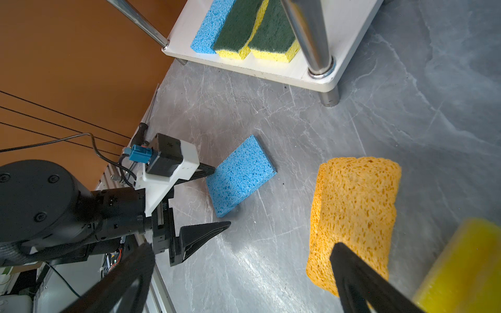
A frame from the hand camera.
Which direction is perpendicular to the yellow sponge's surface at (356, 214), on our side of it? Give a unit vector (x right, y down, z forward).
(-0.51, -0.26, -0.82)
